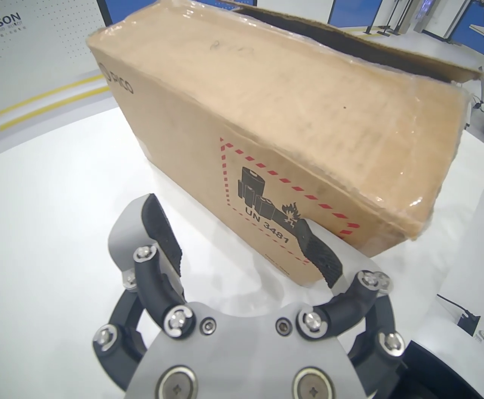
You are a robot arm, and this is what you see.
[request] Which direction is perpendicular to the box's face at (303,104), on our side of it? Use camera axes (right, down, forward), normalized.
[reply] x=-0.06, y=-0.41, z=-0.91
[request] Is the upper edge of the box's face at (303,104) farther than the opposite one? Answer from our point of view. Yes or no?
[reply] yes
